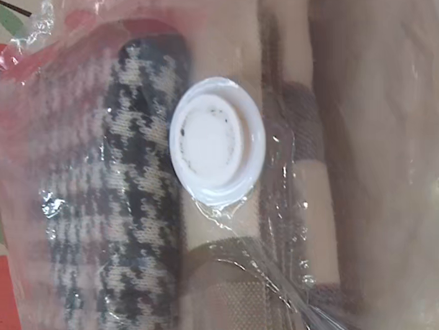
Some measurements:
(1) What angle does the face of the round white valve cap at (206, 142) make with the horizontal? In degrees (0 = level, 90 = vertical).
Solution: 28°
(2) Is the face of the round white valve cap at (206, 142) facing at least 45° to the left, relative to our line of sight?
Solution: no
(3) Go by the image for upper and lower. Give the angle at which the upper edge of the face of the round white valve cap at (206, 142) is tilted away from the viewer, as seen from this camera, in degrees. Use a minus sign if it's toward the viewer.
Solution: 14
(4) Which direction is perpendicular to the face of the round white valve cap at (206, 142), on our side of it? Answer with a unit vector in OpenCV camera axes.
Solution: (-0.48, -0.17, -0.86)
